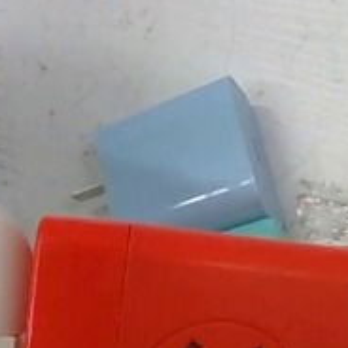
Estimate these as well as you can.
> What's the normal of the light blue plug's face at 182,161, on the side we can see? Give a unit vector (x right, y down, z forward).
x=-0.36, y=-0.31, z=-0.88
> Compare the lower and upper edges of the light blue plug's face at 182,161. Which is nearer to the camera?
lower
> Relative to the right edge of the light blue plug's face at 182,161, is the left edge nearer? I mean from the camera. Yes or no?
no
